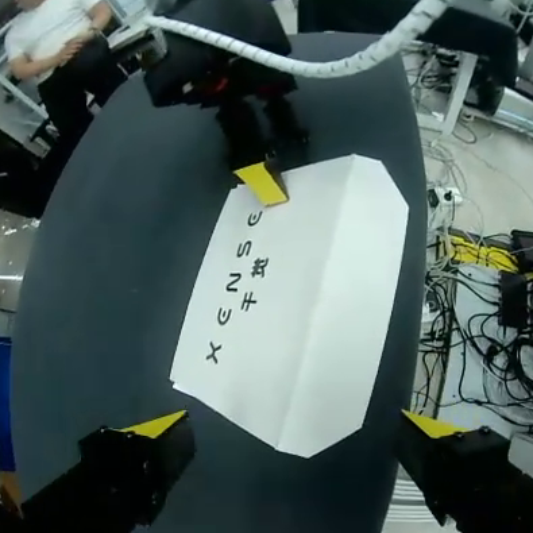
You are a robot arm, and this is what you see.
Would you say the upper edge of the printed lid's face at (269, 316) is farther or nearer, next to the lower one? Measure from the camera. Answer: farther
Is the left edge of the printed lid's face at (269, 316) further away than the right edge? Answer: yes
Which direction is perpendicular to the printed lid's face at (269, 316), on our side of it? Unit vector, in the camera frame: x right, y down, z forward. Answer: [-0.65, -0.37, -0.66]
